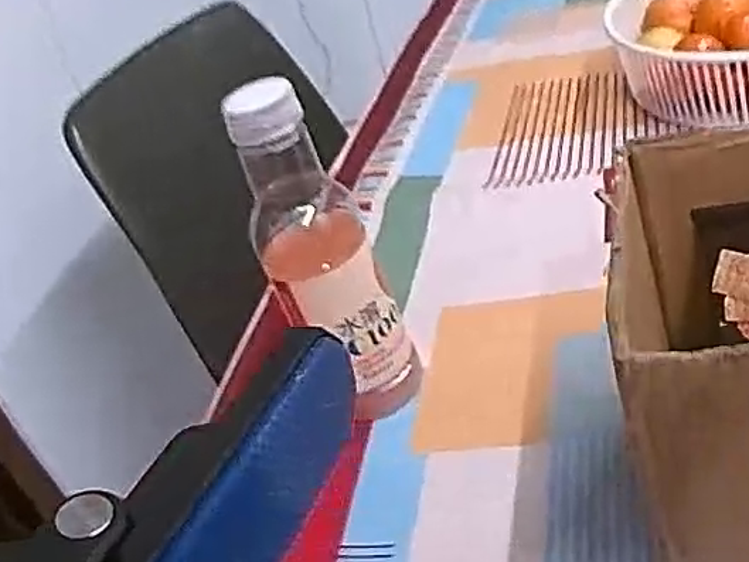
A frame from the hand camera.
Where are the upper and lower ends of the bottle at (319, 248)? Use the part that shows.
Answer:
(239, 88) and (409, 403)
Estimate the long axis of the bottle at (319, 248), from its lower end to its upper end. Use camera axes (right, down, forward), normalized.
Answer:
x=-0.43, y=-0.80, z=-0.42
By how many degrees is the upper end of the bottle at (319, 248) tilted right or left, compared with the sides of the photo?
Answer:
28 degrees left
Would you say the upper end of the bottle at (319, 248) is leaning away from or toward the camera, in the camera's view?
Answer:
toward the camera
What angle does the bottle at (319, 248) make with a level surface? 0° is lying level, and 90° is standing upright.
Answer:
81 degrees
